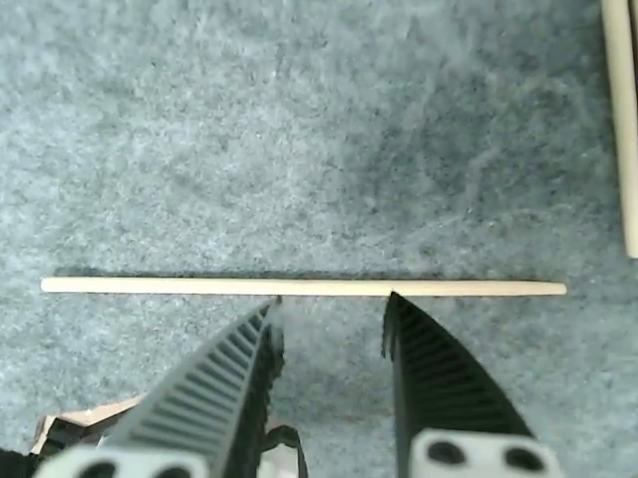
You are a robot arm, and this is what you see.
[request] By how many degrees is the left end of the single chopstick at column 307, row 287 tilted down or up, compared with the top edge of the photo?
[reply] Up by 1 degree
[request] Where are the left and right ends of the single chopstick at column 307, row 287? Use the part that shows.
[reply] column 41, row 285 and column 566, row 290
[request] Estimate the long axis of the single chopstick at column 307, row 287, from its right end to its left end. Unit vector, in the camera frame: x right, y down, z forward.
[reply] [-1.00, -0.01, -0.01]
